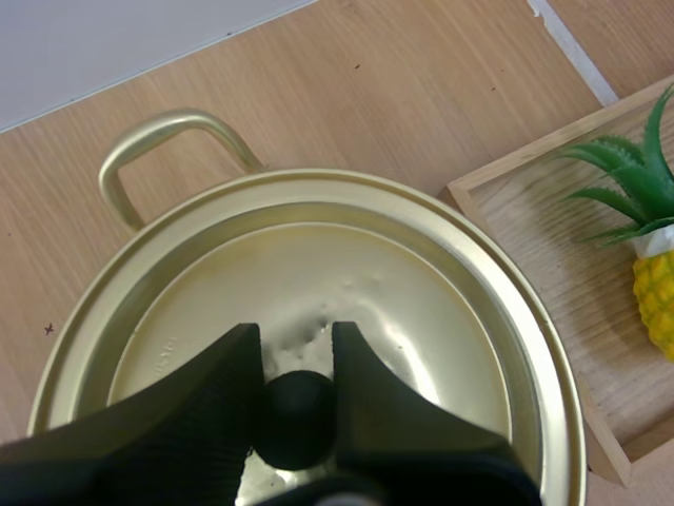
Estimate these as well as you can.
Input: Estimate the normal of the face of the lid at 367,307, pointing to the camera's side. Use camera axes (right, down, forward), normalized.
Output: (-0.03, -0.21, -0.98)
